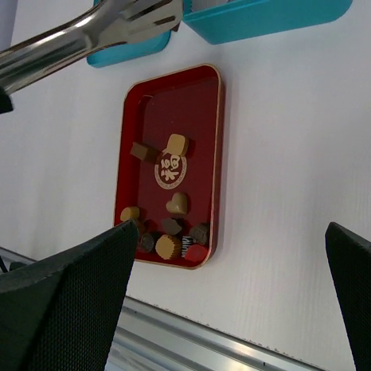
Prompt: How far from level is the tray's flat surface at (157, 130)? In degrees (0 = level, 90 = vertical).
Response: 0°

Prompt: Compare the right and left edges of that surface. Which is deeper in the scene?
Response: The left edge

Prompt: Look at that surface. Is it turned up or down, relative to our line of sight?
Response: Up

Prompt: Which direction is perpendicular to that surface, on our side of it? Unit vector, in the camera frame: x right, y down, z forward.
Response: (-0.66, -0.13, -0.74)

